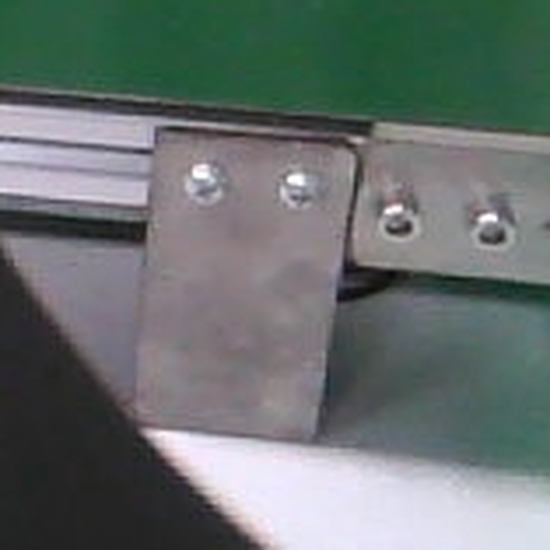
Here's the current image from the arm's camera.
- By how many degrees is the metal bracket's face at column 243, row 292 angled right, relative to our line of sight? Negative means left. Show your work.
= Normal (right, down, forward): x=0.05, y=0.68, z=-0.73
Result: 3
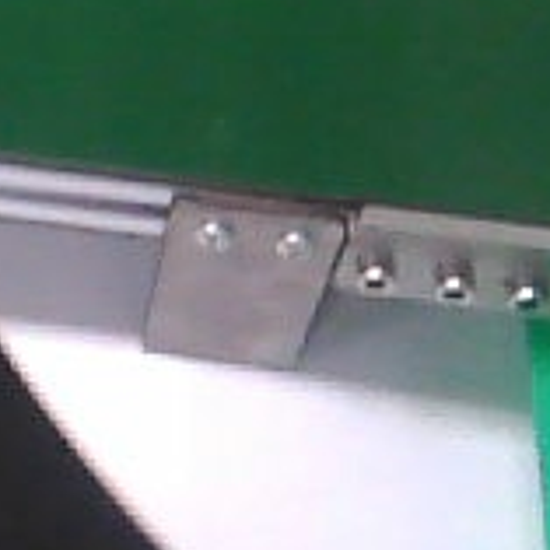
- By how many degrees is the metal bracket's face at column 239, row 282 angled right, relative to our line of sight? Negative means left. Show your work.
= Normal (right, down, forward): x=-0.01, y=0.88, z=-0.48
Result: -2
